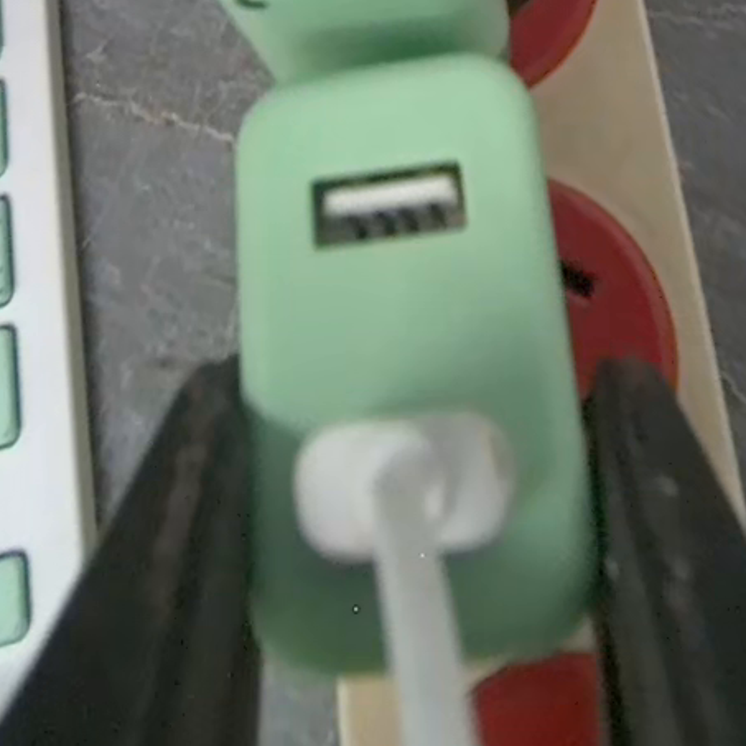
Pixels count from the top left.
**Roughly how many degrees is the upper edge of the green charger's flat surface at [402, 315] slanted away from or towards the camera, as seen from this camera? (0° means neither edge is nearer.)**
5 deg away from the camera.

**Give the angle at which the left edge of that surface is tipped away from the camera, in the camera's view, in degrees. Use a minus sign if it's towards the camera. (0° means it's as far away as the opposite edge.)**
6

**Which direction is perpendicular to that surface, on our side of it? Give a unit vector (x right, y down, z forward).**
x=-0.13, y=-0.05, z=-0.99

